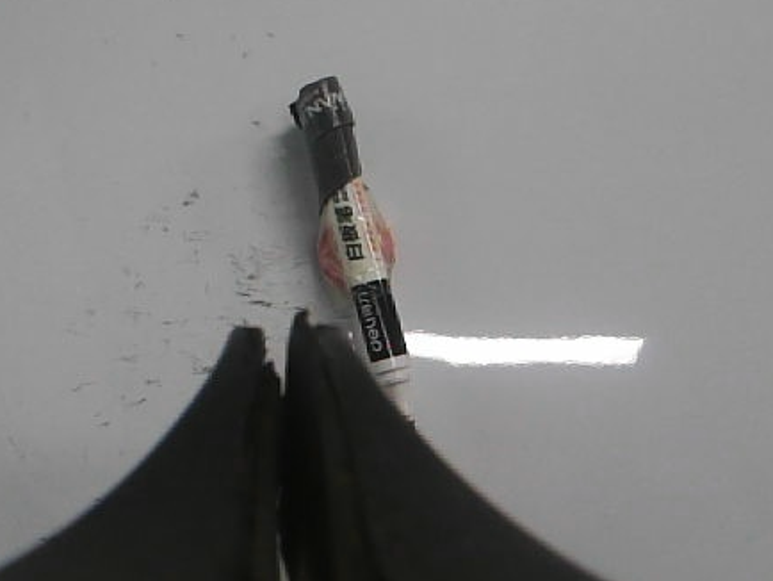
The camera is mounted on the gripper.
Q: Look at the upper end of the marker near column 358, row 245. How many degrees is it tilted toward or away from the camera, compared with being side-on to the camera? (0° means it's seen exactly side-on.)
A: Away by 7 deg.
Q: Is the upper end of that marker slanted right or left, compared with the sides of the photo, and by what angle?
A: Left by 14 deg.
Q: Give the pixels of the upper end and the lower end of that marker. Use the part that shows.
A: column 316, row 80 and column 401, row 415
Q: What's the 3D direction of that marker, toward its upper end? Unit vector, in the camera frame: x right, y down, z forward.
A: x=-0.24, y=-0.97, z=0.06
